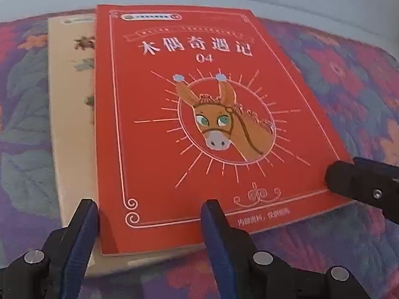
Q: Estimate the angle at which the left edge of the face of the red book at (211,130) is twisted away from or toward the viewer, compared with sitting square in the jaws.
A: 4 deg toward
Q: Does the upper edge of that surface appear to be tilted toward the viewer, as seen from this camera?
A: No
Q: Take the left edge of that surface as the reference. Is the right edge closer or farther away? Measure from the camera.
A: Farther away
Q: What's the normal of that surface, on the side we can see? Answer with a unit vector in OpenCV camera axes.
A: x=0.23, y=-0.51, z=-0.83
